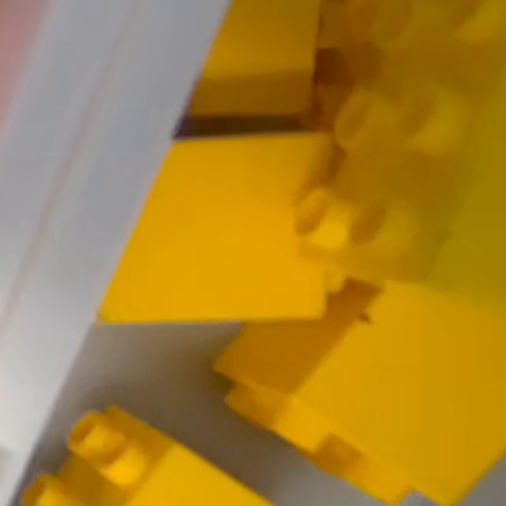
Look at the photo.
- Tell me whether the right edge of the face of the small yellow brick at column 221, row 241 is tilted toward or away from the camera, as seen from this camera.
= away
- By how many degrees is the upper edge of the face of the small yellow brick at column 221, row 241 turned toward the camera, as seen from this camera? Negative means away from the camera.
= 6
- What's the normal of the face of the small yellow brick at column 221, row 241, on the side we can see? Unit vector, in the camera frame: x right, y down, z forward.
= x=0.43, y=0.11, z=-0.90
